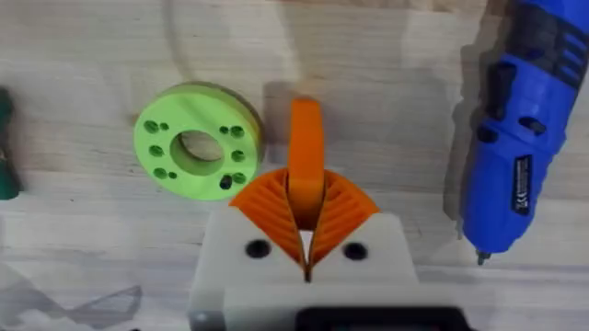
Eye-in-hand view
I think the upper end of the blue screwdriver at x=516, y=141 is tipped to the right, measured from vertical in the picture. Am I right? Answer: Yes
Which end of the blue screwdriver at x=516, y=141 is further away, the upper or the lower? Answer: Lower
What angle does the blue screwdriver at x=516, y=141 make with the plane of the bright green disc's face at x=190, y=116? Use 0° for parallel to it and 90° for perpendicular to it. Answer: 2°
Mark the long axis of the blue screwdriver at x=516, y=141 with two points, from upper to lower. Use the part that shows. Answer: x=562, y=0 and x=477, y=263
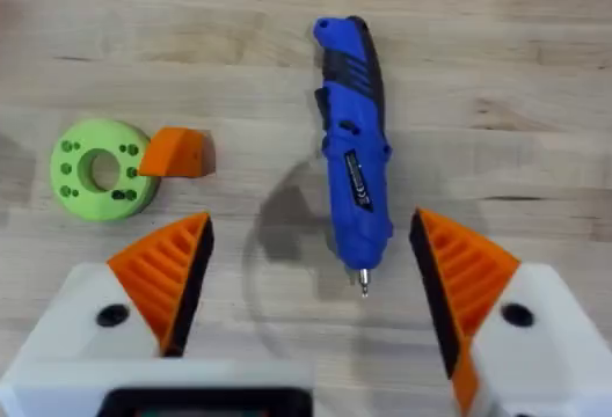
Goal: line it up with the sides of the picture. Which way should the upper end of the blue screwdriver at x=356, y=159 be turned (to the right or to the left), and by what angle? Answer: Turn it right by 4°
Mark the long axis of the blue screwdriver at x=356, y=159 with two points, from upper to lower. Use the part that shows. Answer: x=345, y=14 and x=366, y=297
